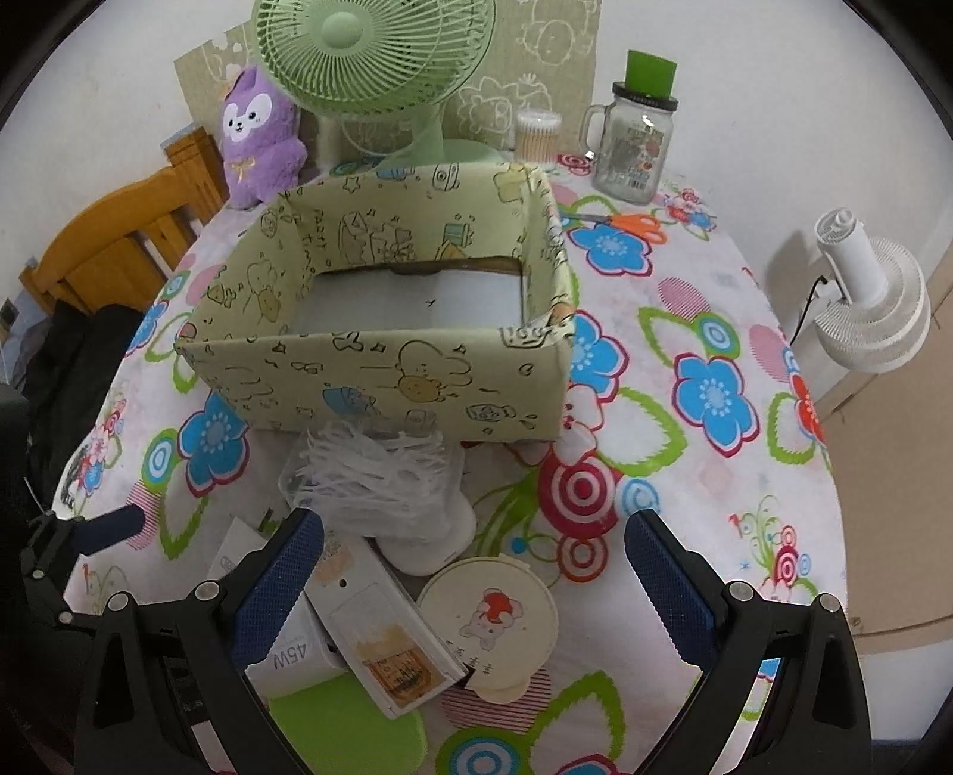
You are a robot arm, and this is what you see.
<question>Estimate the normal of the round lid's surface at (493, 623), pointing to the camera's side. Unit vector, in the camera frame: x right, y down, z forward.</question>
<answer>[-0.02, -0.53, -0.85]</answer>
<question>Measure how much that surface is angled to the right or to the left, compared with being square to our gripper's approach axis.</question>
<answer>2° left</answer>
